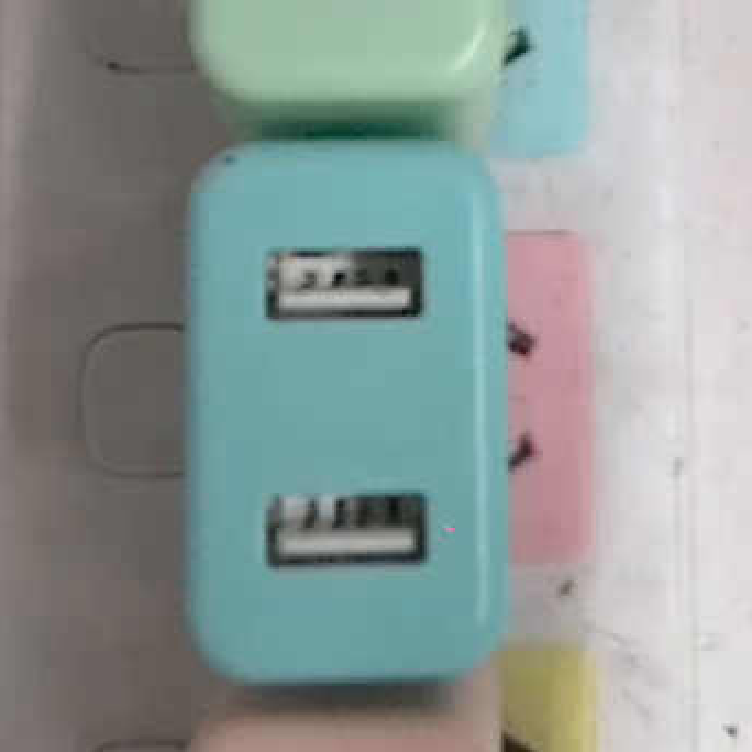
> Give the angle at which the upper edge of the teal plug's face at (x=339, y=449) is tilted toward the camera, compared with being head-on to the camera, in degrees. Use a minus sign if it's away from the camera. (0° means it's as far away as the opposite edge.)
4
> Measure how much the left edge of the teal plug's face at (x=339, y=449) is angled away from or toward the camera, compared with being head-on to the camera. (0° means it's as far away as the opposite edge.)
away by 1 degree
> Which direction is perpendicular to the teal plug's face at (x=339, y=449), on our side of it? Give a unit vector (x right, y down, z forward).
(0.00, 0.02, -1.00)
